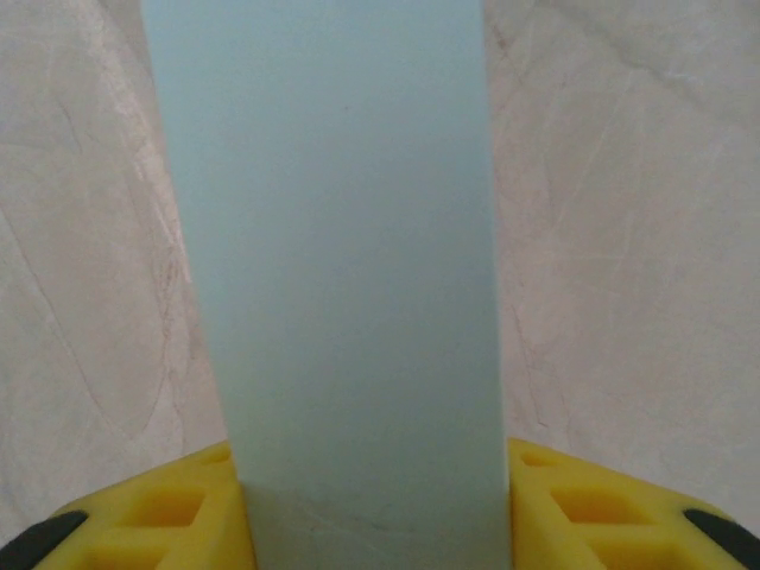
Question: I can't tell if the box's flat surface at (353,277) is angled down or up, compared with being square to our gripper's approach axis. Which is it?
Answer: up

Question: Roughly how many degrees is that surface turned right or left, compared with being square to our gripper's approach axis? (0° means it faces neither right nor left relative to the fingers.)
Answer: left by 1 degree

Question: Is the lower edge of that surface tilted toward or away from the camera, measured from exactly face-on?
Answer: away

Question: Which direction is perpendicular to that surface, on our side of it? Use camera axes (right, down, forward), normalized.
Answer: [-0.01, 0.21, -0.98]

